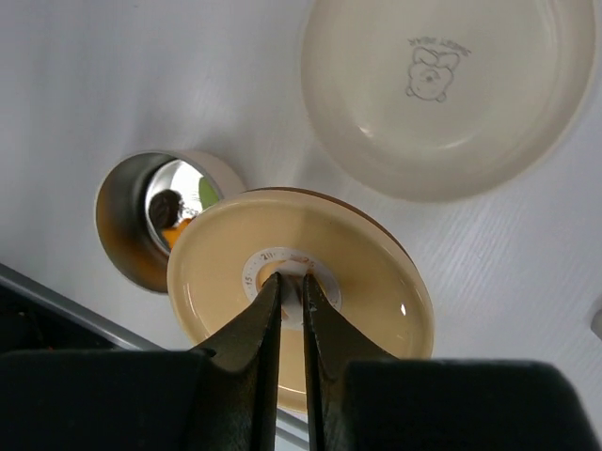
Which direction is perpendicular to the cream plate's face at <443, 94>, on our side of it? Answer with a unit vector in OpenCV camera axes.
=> (-0.20, 0.20, -0.96)
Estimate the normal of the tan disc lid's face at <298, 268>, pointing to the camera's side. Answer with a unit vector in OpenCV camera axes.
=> (-0.19, 0.42, -0.89)
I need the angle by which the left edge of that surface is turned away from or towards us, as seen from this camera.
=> Away by 13 degrees.
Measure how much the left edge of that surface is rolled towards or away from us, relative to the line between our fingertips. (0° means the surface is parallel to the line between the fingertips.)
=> Away by 11 degrees.
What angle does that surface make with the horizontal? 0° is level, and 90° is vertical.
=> 12 degrees.
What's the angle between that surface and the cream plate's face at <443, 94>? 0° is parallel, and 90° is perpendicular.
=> 13 degrees.
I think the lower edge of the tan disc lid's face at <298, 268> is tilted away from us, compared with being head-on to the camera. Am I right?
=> Yes.
